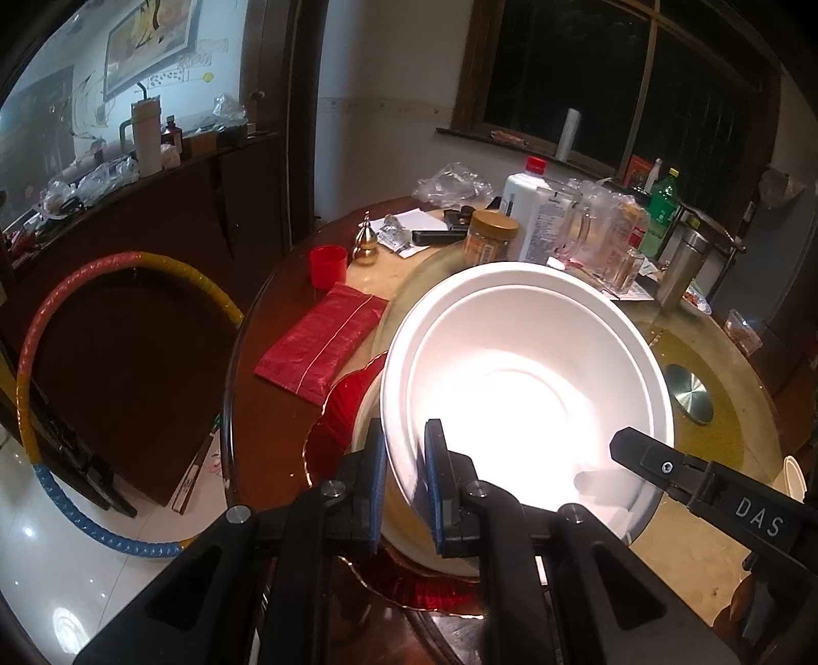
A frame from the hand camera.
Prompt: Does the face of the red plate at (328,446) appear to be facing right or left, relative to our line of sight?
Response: right

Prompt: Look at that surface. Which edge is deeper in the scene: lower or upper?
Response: upper

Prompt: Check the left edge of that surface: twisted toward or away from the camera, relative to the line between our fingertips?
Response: toward

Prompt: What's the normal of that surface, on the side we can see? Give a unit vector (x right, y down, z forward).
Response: x=0.43, y=-0.69, z=-0.58

